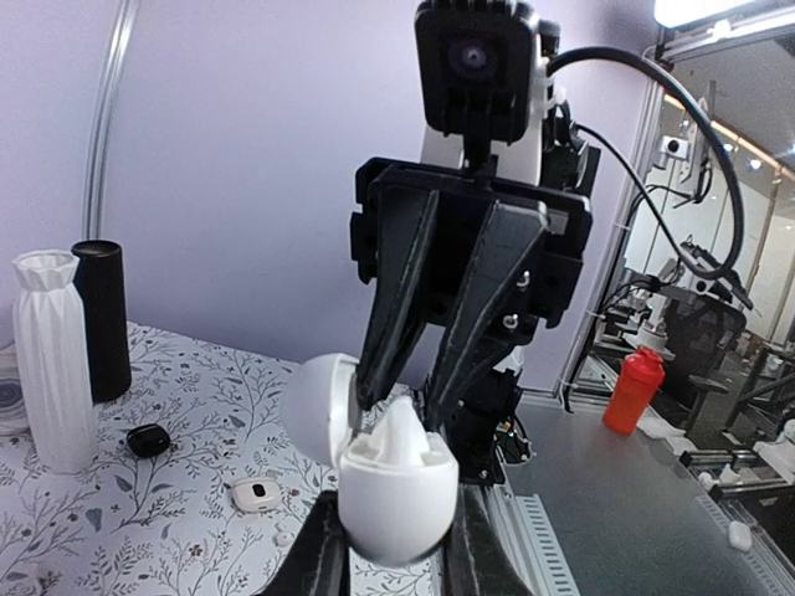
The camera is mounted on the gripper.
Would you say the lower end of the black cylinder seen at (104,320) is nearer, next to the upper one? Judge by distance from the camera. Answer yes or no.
No

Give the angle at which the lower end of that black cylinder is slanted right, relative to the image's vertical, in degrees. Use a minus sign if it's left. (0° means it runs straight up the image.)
6

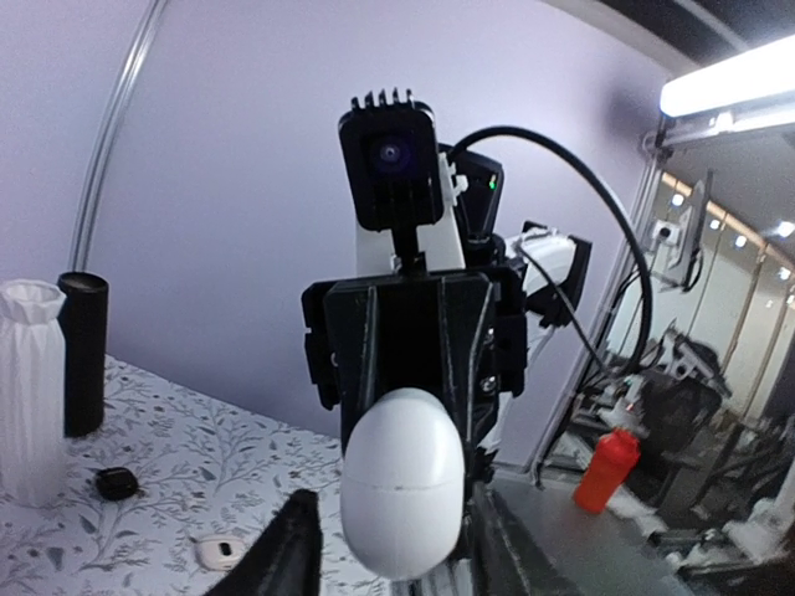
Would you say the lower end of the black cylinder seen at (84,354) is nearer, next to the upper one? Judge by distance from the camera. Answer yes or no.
No

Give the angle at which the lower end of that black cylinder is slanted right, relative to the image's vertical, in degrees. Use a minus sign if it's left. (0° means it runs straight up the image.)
-1

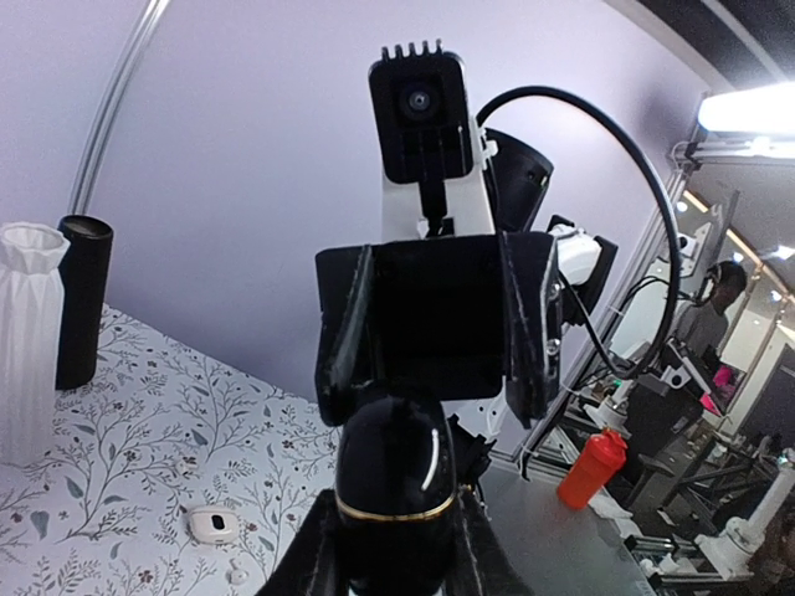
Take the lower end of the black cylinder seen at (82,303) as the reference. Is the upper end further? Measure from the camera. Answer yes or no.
No

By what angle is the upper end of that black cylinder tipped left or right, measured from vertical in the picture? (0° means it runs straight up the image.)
6 deg right

